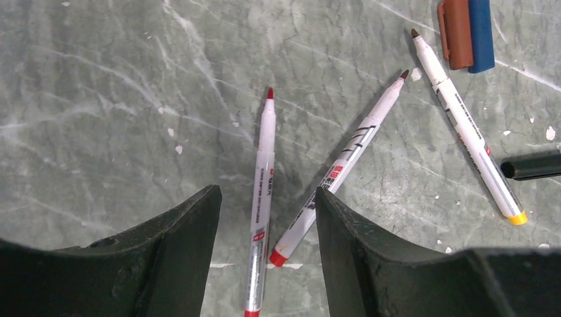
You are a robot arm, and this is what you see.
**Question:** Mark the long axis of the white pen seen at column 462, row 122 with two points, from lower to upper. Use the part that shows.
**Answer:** column 518, row 225 and column 412, row 29

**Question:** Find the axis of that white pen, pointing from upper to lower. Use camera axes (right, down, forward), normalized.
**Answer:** x=0.53, y=0.84, z=0.10

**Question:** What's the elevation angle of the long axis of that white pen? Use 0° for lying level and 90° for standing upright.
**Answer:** 0 degrees

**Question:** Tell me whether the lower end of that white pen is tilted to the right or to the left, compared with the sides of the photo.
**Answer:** Right

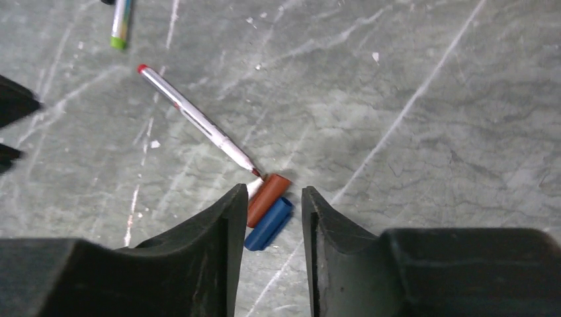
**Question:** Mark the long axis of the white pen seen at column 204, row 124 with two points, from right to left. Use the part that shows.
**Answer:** column 260, row 176 and column 140, row 64

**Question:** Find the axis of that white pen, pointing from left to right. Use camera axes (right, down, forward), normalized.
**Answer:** x=0.72, y=0.63, z=-0.28

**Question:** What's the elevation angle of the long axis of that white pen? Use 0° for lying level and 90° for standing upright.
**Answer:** 0 degrees

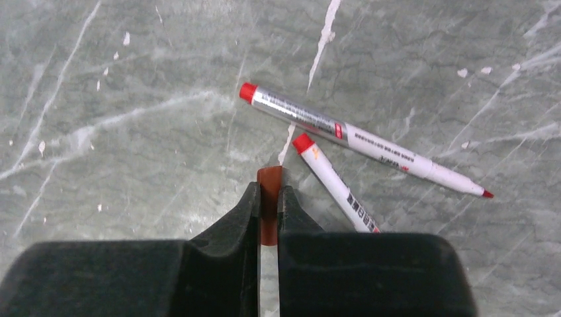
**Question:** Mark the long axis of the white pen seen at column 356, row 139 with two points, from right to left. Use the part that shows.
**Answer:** column 491, row 198 and column 240, row 88

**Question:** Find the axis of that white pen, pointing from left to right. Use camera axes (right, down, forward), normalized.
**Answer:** x=0.91, y=0.41, z=-0.07

